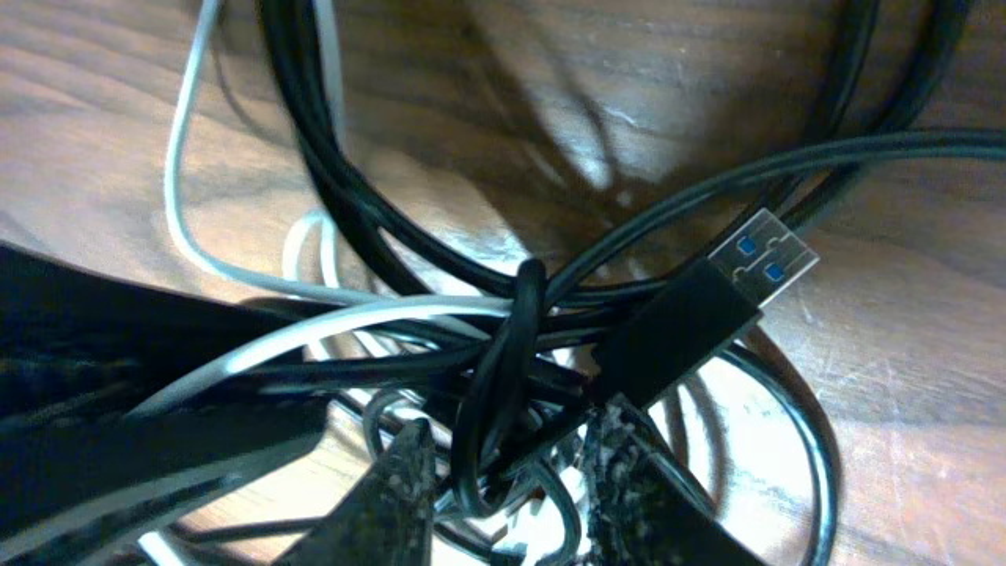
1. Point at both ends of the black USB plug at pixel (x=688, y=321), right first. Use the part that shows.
(x=790, y=229) and (x=595, y=404)
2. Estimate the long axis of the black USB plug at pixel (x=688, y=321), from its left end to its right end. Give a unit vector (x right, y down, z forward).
(0.74, -0.67, 0.00)
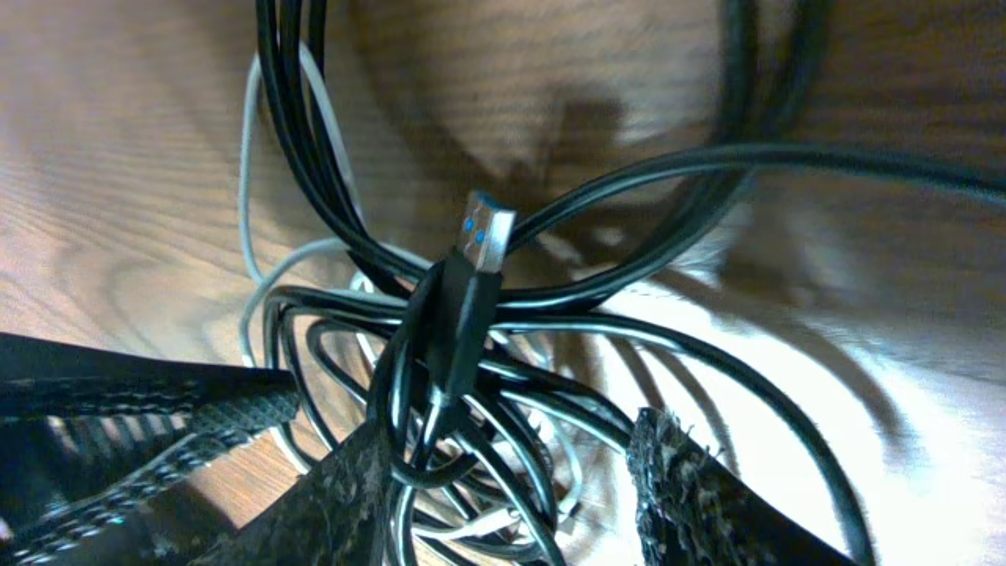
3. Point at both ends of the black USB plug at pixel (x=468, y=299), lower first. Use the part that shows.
(x=442, y=405) and (x=493, y=196)
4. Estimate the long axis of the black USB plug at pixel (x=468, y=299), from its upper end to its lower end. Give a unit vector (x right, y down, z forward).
(-0.24, 0.91, 0.35)
